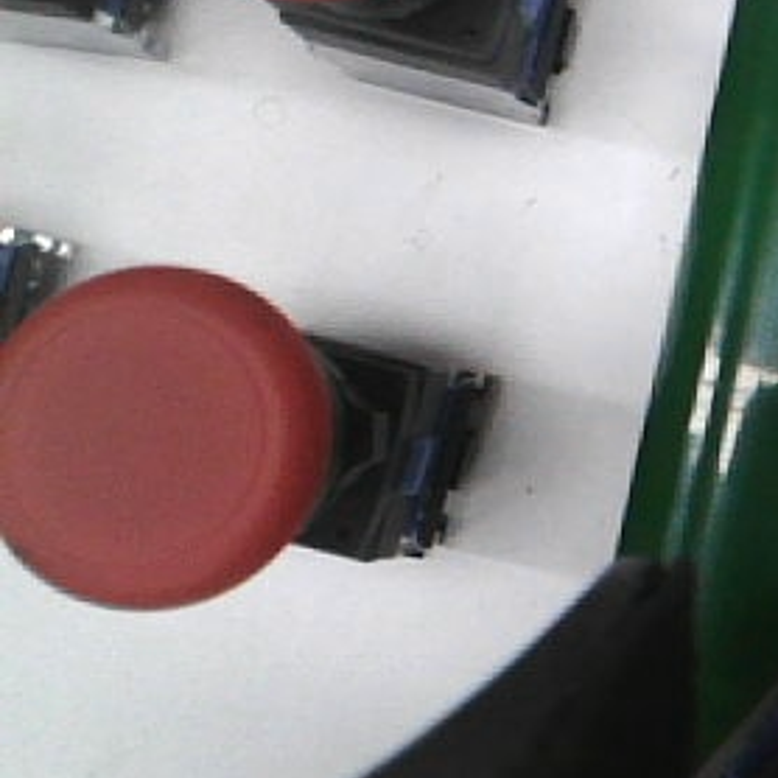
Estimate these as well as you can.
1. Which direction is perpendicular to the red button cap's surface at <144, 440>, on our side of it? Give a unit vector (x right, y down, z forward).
(-0.32, 0.00, -0.95)
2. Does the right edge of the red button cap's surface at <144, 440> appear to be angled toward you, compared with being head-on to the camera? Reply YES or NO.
YES
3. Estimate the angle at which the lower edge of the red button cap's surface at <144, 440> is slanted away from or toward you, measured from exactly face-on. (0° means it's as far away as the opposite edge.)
2° away
